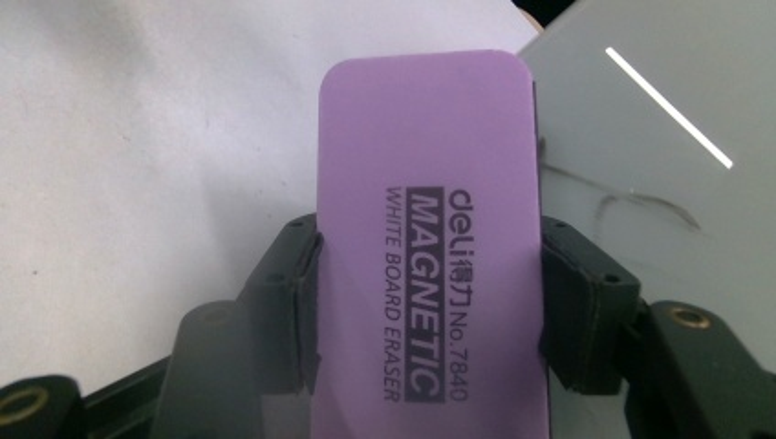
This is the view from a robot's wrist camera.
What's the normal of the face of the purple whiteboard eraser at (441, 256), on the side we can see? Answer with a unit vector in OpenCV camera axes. x=-0.12, y=-0.13, z=-0.98
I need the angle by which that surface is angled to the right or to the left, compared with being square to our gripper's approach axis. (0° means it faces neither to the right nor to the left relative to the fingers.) 8 degrees to the left
